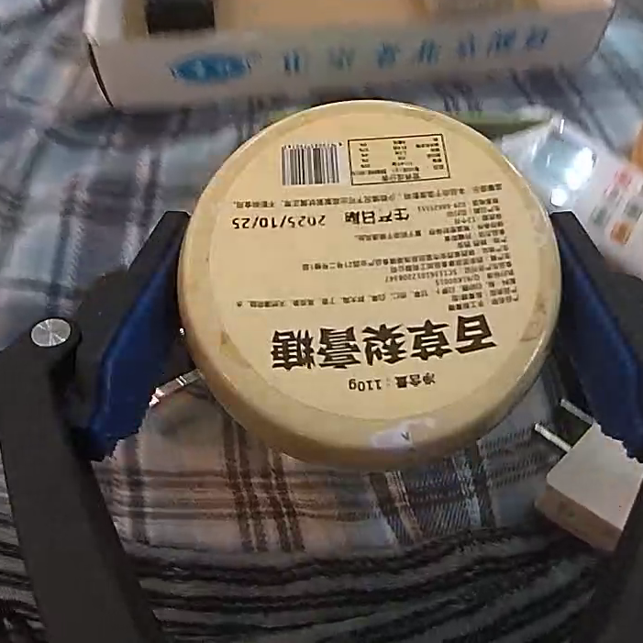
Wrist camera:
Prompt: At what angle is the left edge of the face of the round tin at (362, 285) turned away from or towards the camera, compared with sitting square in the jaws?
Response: towards by 2°

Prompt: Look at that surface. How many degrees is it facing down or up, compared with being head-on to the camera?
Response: up by 16°

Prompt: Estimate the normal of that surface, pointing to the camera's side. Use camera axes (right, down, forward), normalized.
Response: x=-0.02, y=-0.22, z=-0.98

